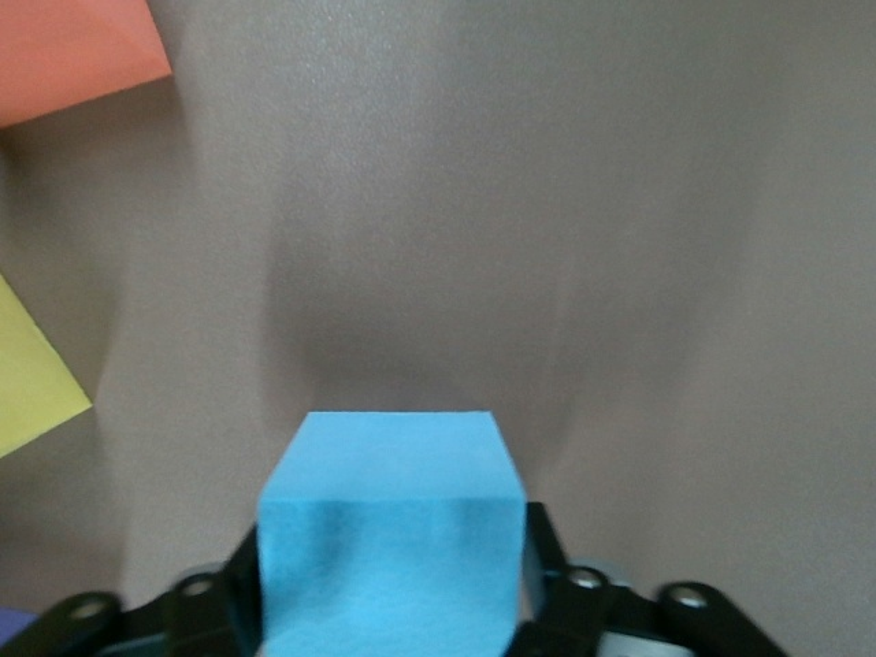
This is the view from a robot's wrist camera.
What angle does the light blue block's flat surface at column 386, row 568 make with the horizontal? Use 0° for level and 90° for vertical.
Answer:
2°
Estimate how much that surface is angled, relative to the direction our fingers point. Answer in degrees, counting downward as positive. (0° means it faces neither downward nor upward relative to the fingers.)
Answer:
1
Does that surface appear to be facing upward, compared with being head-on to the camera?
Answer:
no
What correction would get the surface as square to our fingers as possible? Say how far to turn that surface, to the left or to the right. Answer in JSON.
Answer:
{"turn": "left", "degrees": 3}
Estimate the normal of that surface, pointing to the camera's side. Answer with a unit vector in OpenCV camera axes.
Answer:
(0.06, 0.12, -0.99)
